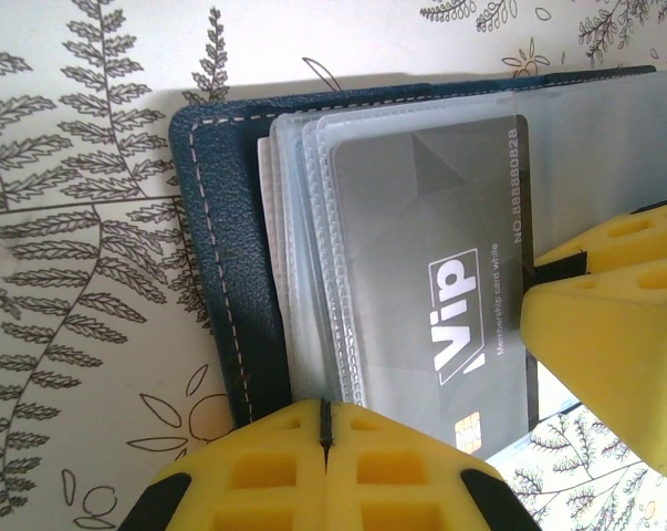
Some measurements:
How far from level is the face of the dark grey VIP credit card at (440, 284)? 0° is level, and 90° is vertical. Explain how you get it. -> Normal (right, down, forward): [0.50, 0.13, -0.86]
Up: [0.51, 0.13, -0.85]
Result: 1°
